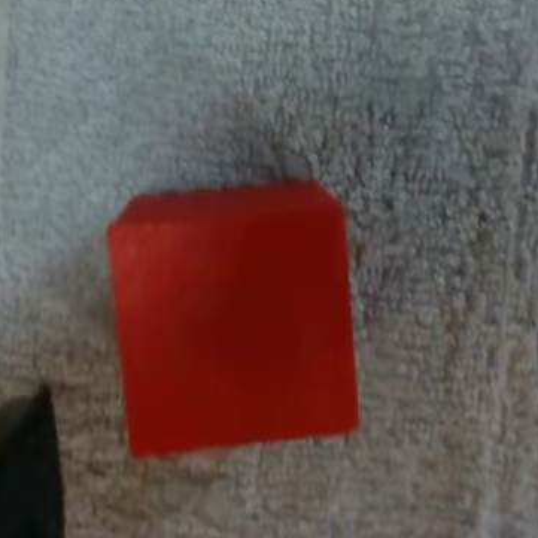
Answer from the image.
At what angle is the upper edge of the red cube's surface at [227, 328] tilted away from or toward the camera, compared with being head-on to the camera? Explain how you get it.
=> Normal (right, down, forward): (0.07, 0.17, -0.98)
Result: Toward by 13°
